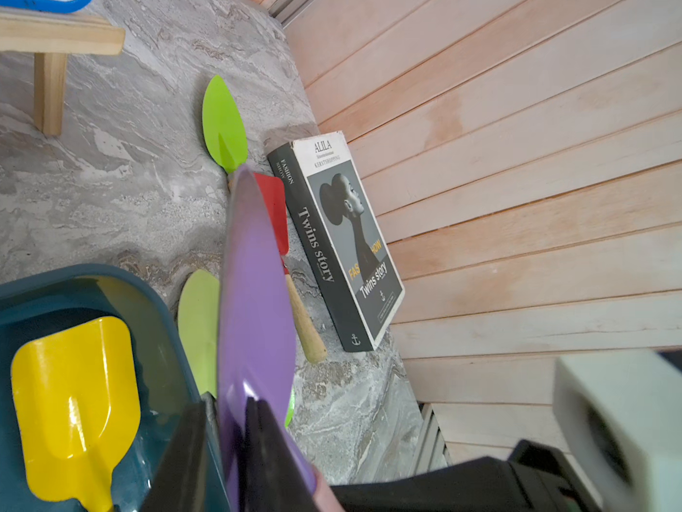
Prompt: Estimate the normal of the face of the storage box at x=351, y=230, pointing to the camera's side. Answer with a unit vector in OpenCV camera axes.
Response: x=0.86, y=-0.23, z=-0.46

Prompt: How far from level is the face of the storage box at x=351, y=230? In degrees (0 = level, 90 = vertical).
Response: 2 deg.

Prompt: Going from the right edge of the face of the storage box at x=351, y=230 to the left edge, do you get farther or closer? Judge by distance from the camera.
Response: Closer.

